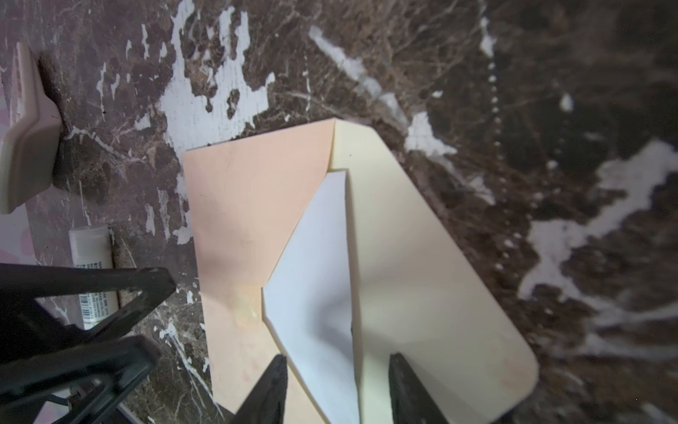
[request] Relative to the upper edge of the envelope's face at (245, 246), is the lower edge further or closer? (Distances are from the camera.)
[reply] further
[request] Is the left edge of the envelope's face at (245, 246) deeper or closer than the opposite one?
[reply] deeper
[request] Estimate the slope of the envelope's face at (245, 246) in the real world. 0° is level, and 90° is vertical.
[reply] 1 degree
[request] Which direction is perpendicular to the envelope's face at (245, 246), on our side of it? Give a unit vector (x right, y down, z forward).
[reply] x=-0.49, y=0.12, z=-0.86
